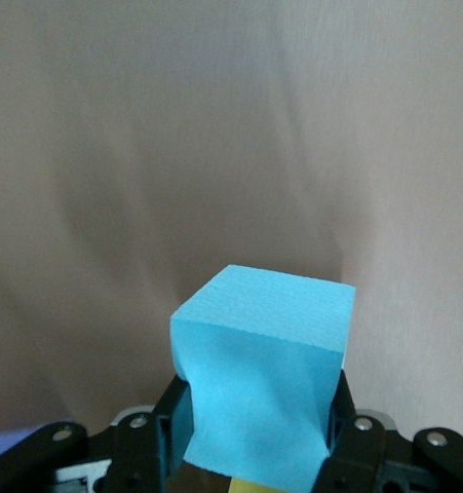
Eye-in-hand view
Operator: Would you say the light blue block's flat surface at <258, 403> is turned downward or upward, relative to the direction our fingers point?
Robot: Downward.
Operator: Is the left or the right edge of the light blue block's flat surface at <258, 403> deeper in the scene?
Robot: The left edge.
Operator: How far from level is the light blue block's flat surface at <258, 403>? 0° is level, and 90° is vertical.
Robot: 8°.
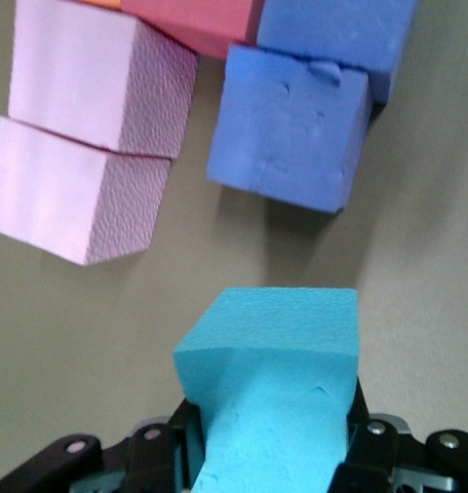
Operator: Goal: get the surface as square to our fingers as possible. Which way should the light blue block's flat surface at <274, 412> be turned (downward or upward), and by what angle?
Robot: Turn it upward by 8°.
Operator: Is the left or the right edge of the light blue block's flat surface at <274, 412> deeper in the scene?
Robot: The left edge.
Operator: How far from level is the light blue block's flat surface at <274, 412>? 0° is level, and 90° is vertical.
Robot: 8°.
